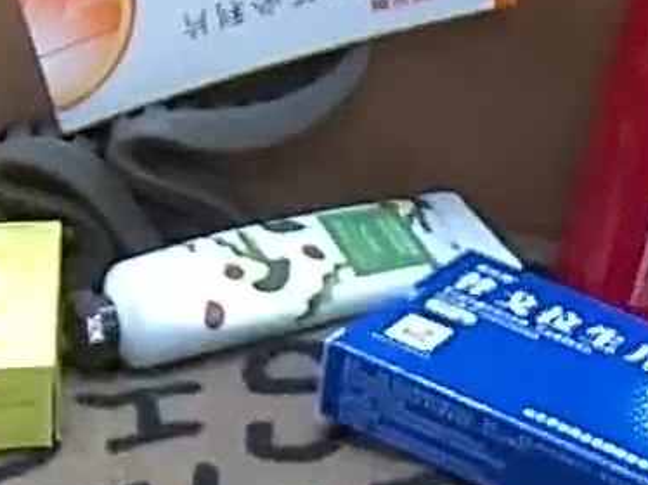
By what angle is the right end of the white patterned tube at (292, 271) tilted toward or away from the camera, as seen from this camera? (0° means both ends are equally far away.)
33° away from the camera.
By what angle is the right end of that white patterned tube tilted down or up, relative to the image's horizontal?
16° up.
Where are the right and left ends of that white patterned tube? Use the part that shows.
(506, 216) and (82, 337)
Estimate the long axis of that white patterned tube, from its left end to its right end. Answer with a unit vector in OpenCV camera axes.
(0.82, -0.19, 0.55)
